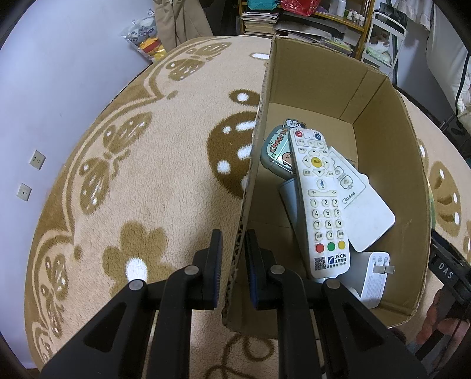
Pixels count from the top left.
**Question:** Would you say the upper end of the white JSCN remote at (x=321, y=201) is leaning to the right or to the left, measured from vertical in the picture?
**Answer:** left

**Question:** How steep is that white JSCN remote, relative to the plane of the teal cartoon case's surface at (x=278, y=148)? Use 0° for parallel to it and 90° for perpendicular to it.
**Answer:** 9°

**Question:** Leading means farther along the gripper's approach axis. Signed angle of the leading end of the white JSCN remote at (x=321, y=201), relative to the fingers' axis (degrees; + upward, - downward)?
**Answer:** 52

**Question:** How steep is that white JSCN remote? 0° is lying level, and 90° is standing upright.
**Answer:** 1°

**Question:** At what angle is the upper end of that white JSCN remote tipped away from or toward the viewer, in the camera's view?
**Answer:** 19° away

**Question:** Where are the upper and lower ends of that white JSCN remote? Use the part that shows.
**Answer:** (x=302, y=126) and (x=329, y=278)

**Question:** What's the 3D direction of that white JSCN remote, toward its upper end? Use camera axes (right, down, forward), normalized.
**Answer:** [-0.02, -0.92, 0.39]

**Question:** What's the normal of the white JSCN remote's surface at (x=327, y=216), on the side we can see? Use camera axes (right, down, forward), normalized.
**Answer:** [0.04, -0.39, -0.92]

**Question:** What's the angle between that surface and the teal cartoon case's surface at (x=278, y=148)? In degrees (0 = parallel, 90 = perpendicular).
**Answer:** 13°

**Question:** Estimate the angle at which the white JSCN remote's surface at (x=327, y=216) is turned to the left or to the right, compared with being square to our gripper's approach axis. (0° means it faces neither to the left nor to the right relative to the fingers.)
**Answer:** 1° right

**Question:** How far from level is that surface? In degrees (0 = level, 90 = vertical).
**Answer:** 9°

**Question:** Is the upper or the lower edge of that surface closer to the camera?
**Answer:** lower

